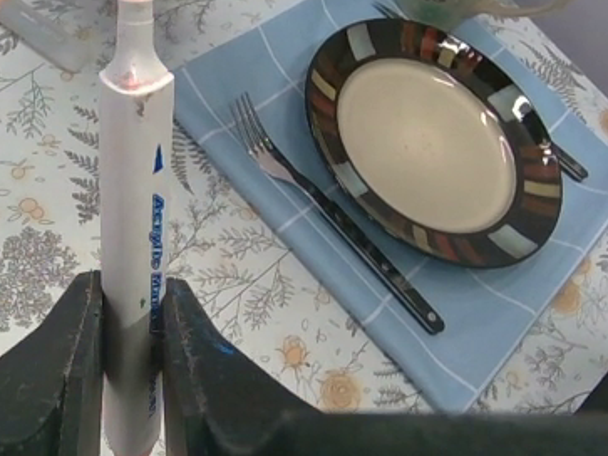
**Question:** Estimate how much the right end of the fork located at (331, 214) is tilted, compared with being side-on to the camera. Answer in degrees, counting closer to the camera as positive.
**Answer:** 1

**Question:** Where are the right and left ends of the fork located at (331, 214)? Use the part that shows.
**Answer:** (444, 328) and (226, 110)

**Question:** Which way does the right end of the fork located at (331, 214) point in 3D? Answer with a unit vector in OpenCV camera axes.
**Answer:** x=0.69, y=0.72, z=-0.03

